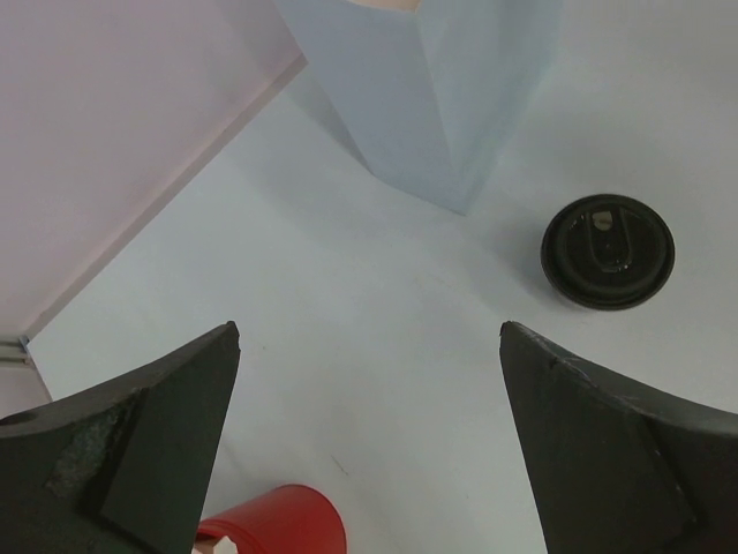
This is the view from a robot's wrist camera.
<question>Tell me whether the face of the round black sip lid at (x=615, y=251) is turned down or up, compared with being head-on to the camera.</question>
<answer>Up.</answer>
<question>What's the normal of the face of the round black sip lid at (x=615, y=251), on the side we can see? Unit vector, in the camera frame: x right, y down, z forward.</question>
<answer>[-0.28, -0.29, -0.92]</answer>
